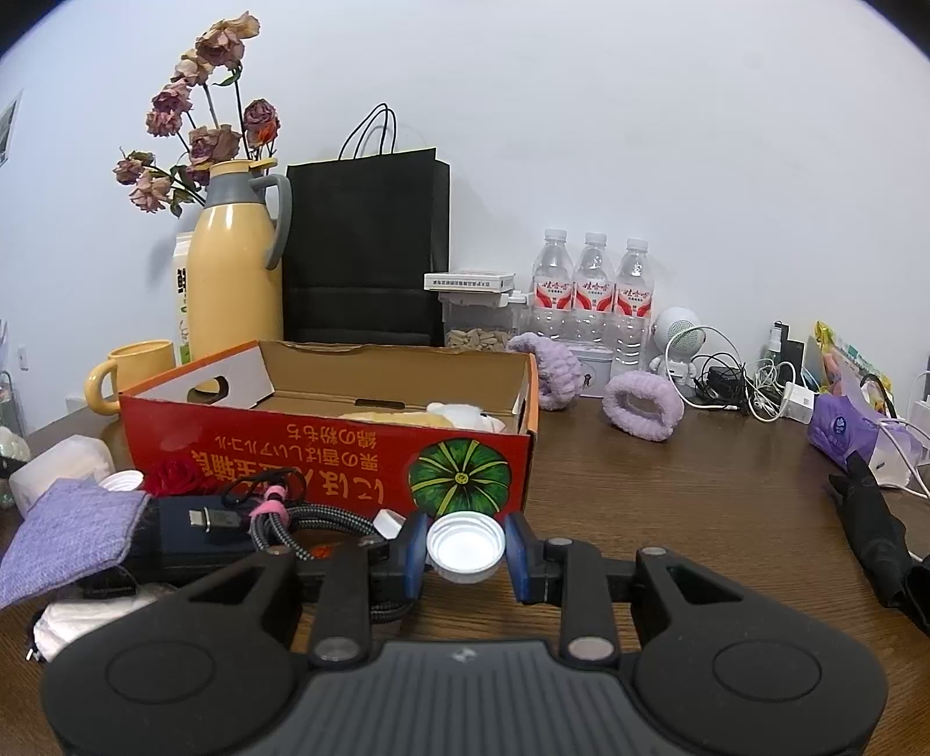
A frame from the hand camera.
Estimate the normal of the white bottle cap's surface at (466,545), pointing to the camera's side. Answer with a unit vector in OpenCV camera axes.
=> [-0.03, -0.75, -0.66]
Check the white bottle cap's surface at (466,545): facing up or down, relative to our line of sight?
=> up
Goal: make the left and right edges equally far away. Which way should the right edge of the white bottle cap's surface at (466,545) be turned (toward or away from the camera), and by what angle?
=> turn it away from the camera by 2 degrees
